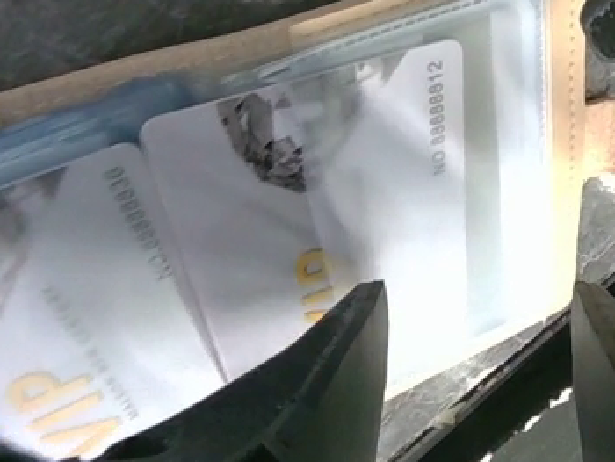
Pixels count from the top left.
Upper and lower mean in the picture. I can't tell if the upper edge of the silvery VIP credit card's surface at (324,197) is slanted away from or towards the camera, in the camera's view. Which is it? towards
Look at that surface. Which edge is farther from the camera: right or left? right
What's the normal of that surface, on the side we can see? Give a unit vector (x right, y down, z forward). x=0.34, y=0.55, z=-0.76
